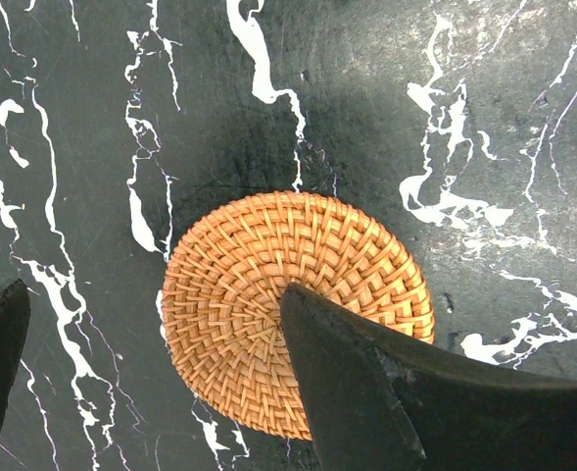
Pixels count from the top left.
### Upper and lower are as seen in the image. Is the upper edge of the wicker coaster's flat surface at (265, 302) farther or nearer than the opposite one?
Nearer.

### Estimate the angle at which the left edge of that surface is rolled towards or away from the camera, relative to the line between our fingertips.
Away from the camera by 23 degrees.

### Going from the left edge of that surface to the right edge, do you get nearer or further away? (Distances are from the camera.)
Nearer.

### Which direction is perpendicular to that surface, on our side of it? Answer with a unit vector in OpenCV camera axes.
(-0.12, 0.25, -0.96)

